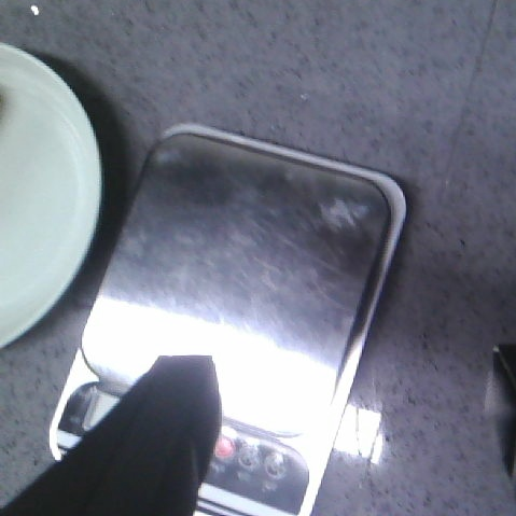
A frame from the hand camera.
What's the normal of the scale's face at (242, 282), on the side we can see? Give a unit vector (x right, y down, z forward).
(-0.24, -0.08, -0.97)

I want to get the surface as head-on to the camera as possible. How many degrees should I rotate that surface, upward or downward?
Turn it 2° downward

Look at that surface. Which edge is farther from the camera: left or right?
The left edge

